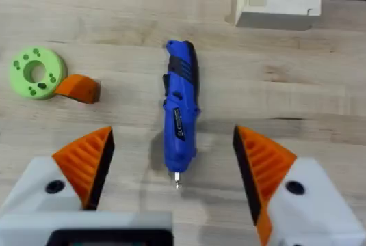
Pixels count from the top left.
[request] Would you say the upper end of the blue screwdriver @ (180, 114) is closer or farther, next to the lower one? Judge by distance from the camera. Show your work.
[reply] Ends: upper (185, 40); lower (176, 188)
Axis, lower to upper (right, down, forward): x=0.06, y=-0.99, z=0.11
Result: farther
